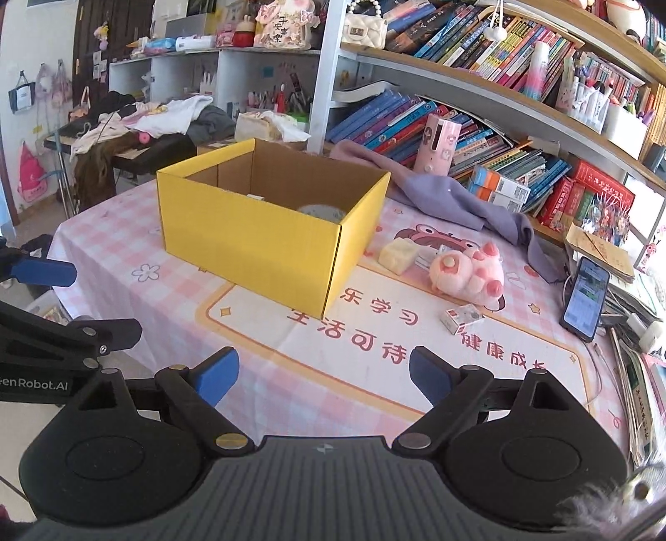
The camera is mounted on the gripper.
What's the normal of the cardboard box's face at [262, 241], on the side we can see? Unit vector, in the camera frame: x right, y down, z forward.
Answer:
x=-0.36, y=0.52, z=-0.78
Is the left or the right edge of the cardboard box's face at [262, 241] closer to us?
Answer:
the right edge
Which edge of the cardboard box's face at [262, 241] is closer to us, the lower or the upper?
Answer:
the upper edge
